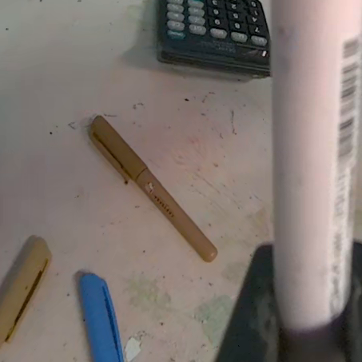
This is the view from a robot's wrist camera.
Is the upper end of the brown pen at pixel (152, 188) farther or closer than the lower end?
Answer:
Farther.
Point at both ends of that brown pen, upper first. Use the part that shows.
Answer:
(90, 121) and (215, 257)
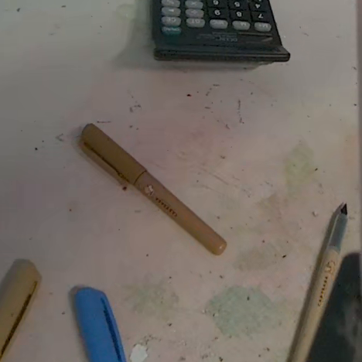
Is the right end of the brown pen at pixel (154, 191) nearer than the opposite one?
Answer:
Yes.
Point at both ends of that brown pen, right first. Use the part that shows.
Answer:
(225, 249) and (81, 130)
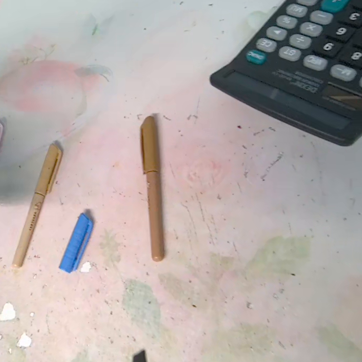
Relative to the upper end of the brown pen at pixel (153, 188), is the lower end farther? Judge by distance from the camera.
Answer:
No.
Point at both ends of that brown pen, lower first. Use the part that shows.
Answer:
(159, 261) and (147, 116)
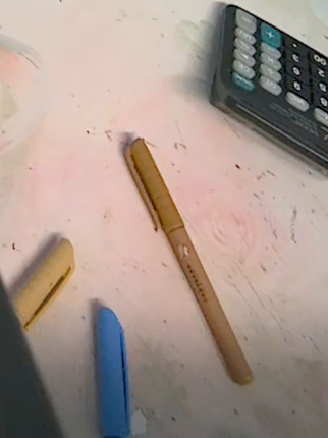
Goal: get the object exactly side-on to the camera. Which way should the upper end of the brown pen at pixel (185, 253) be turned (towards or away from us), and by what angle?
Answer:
Turn it 7° towards us.
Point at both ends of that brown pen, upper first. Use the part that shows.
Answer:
(130, 142) and (248, 383)
